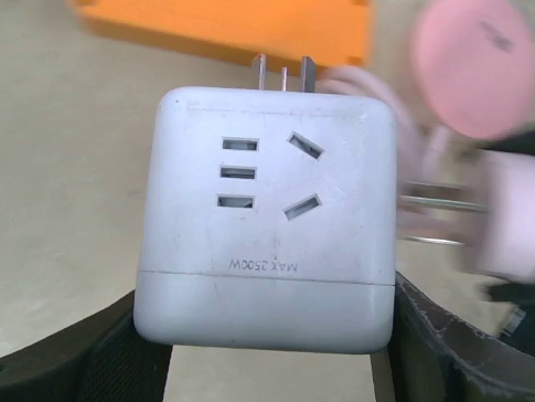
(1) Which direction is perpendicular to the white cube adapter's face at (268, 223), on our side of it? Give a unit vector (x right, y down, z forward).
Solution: [-0.04, -0.17, -0.98]
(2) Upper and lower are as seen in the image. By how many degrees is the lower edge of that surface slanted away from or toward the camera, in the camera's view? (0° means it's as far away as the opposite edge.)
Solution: 7° toward the camera
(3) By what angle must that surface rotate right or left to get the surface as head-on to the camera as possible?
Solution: Turn it 2° right
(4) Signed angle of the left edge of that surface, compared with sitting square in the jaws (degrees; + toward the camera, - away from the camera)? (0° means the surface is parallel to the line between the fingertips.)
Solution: 1
